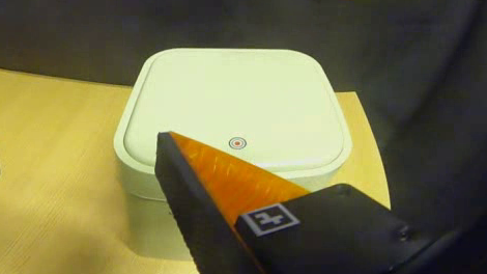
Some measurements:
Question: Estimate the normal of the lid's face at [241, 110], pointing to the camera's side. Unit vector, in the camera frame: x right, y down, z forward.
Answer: [0.14, -0.68, -0.72]

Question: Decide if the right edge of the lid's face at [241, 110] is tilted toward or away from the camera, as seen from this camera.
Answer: Away from the camera

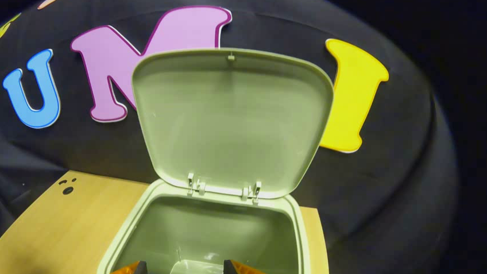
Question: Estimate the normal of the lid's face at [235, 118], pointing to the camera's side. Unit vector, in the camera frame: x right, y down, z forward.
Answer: [-0.05, 0.52, -0.85]

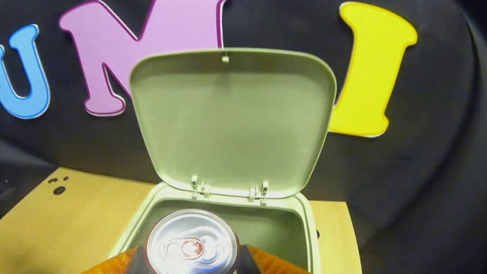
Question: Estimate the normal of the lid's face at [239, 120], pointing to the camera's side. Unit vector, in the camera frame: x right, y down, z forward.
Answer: [-0.10, 0.58, -0.81]

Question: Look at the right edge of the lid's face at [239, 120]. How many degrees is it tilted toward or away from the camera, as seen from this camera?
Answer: 7° toward the camera

